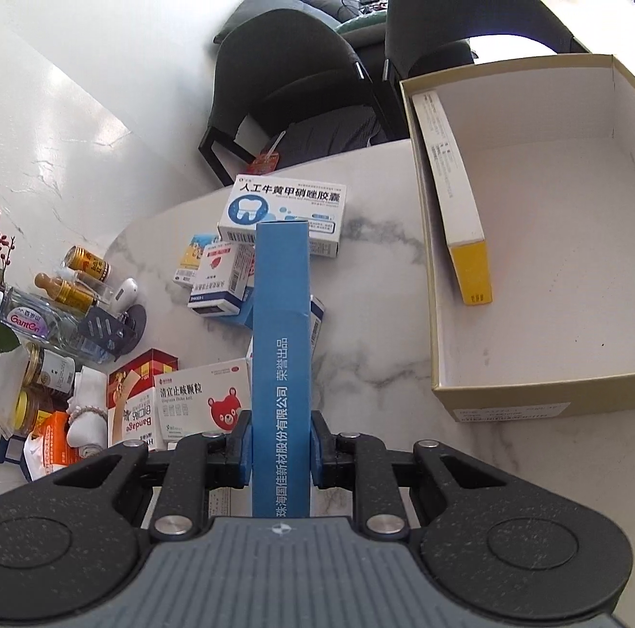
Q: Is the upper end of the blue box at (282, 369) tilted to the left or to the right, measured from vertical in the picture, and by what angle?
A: 0 deg
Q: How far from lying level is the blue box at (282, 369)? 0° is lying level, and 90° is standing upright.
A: 9 deg
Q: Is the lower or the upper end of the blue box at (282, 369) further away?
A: upper
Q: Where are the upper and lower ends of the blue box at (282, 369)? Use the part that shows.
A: (281, 220) and (283, 518)
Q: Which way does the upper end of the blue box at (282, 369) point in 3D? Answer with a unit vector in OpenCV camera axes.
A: x=-0.03, y=-0.96, z=0.29
